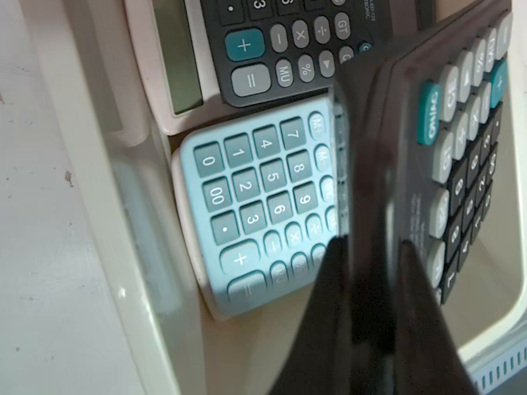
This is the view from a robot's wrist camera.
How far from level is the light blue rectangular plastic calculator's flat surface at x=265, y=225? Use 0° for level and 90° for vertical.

3 degrees

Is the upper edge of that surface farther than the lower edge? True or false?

false

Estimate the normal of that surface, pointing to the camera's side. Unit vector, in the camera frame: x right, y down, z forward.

(0.15, 0.46, -0.87)

